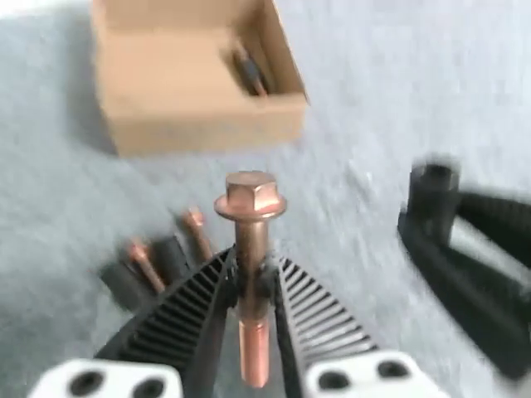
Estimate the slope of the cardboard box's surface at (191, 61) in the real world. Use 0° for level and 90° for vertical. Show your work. Normal (right, down, forward): [0.13, -0.41, -0.90]
Up: [0.12, -0.43, -0.90]
Result: 1 degree
